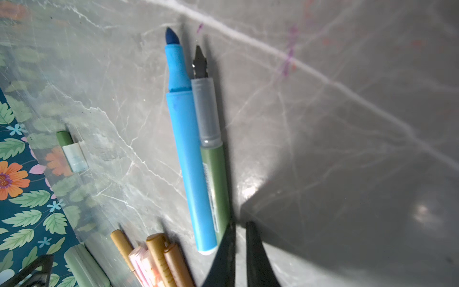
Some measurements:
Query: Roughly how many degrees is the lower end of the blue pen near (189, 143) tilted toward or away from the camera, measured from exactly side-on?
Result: 20 deg away
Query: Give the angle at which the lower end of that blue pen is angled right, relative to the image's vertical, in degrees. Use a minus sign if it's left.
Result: 9
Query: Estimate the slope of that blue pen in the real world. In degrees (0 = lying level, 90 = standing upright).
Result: 2 deg
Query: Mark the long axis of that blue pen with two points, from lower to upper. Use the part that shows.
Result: (208, 254) and (170, 27)
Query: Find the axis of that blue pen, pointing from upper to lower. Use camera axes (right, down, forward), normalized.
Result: (0.11, 0.96, 0.27)
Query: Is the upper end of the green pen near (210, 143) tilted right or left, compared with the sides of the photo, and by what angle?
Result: 8 deg left
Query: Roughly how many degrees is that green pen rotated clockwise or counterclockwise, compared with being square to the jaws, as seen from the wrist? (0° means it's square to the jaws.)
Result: 6 deg counterclockwise
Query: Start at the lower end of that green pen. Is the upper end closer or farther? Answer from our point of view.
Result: closer
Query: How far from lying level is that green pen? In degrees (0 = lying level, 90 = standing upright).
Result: 1 deg
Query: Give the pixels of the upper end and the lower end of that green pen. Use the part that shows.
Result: (197, 45) and (225, 241)
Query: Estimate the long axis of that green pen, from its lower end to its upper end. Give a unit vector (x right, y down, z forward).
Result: (-0.12, -0.95, -0.29)
